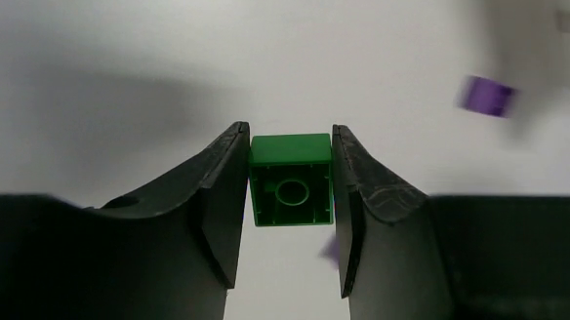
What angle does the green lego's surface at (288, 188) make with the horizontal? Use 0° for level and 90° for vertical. 27 deg
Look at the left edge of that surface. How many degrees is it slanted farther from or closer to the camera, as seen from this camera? 1 deg closer
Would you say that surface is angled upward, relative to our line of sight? no
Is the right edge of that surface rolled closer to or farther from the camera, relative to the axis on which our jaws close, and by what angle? 4 deg farther
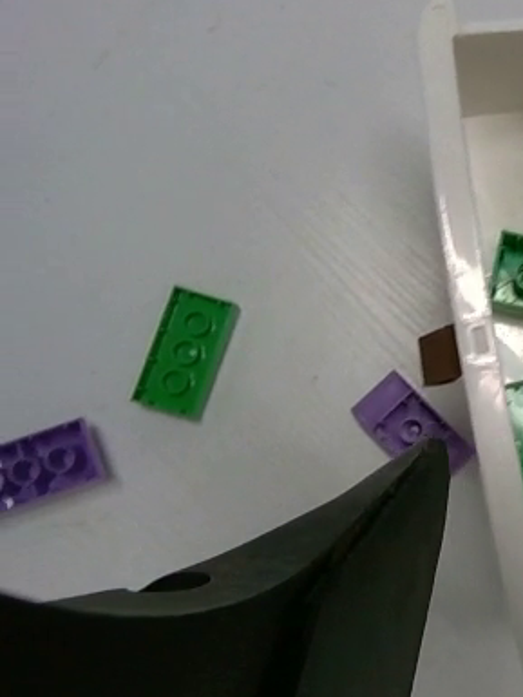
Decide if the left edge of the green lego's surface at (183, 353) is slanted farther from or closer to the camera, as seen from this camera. farther
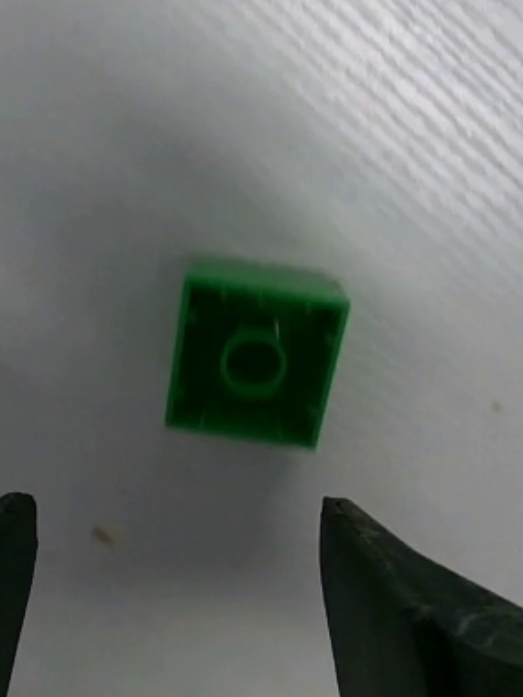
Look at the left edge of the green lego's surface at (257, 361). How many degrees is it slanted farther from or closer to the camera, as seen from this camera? 0 deg
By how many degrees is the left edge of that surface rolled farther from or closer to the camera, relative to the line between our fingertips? 4 deg farther
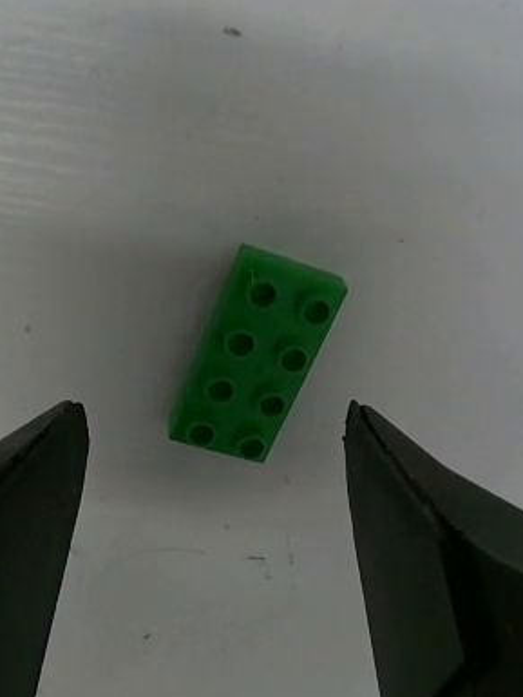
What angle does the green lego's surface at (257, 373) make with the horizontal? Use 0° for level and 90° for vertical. 1 deg
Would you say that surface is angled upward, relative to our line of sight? no
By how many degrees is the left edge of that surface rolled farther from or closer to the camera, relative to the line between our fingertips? 6 deg closer
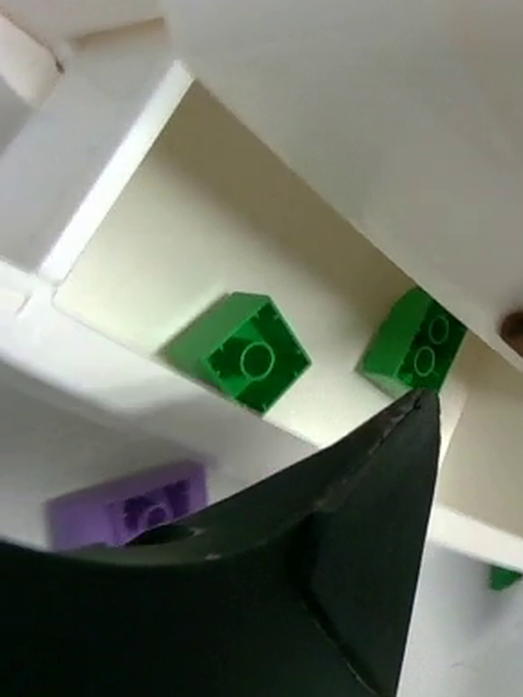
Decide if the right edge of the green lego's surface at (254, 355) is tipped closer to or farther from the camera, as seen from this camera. farther
